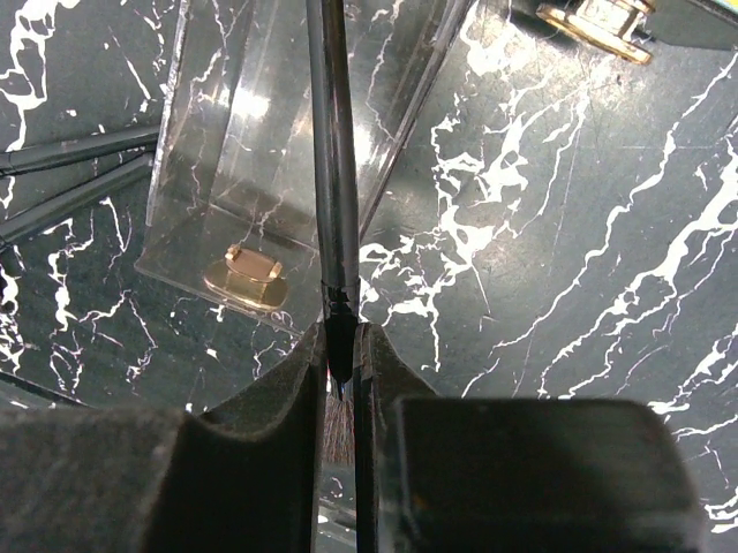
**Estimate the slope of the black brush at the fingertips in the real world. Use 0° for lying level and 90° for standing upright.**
12 deg.

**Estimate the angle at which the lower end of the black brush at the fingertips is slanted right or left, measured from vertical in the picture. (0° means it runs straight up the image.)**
Right by 3 deg.

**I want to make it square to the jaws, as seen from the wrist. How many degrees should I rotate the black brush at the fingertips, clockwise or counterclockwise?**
Turn it clockwise by 2 deg.

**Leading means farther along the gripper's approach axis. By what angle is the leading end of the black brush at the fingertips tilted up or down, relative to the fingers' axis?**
Up by 57 deg.

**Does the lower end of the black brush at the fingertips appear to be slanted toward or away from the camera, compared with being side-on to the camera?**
Away from the camera.

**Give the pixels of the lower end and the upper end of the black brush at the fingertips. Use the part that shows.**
x=347, y=463 and x=327, y=0

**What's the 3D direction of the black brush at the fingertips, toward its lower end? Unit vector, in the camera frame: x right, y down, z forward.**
(0.02, 0.96, 0.29)

